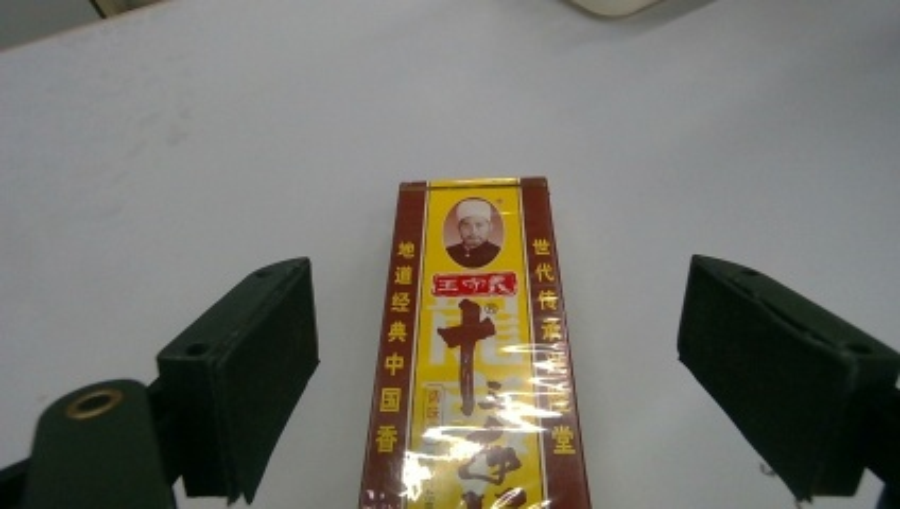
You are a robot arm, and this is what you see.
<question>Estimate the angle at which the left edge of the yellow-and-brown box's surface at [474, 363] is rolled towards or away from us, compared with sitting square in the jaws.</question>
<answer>4° away from us</answer>
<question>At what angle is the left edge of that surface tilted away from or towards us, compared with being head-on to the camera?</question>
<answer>1° away from us</answer>
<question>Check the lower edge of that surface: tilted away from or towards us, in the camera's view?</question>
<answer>towards us</answer>
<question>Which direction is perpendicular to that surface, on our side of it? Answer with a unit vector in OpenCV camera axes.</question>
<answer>(-0.07, -0.60, -0.80)</answer>
